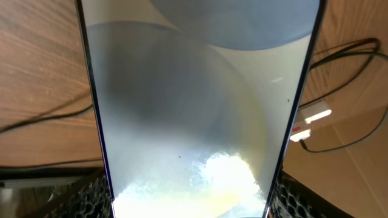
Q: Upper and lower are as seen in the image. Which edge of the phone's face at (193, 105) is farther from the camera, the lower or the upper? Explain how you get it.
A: Normal (right, down, forward): (-0.04, 0.36, -0.93)
Result: the lower edge
